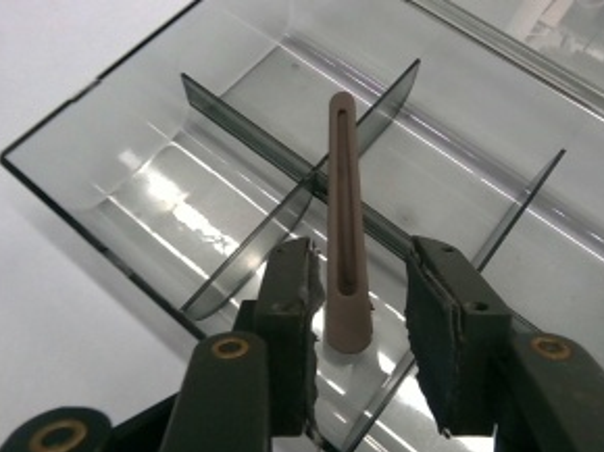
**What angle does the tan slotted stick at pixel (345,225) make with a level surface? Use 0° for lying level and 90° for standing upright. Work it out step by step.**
Ends: upper (341,92); lower (350,355)
Axis, lower to upper (right, down, forward): x=-0.02, y=-0.98, z=0.18
Up: x=-0.03, y=-0.39, z=-0.92
Result: 12°.

